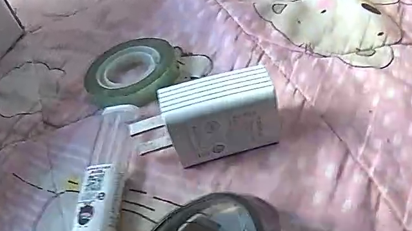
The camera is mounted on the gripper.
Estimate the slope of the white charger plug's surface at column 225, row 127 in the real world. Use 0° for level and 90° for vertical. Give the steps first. Normal (right, down, forward): [0.20, 0.58, -0.79]
Up: [-0.20, -0.67, -0.72]
Result: 82°.
